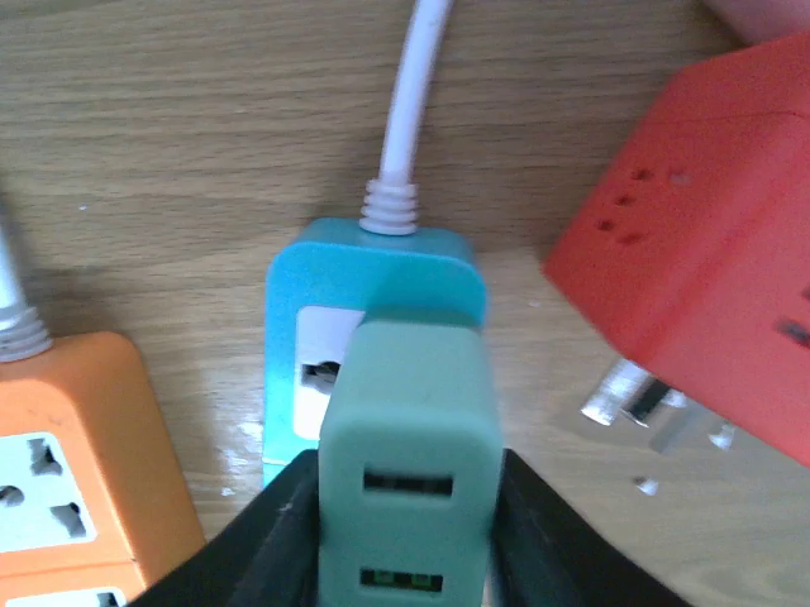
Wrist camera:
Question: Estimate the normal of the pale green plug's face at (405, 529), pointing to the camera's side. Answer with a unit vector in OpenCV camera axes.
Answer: [-0.07, 0.28, -0.96]

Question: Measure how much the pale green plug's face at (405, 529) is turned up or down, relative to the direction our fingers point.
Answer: 10 deg up

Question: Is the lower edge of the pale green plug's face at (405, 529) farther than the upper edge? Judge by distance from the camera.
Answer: yes

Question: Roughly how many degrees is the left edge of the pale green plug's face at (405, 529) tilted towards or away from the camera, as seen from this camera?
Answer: 5 deg away from the camera

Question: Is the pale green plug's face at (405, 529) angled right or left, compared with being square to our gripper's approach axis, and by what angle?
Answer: 3 deg left

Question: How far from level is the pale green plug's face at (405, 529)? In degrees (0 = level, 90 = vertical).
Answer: 3 deg

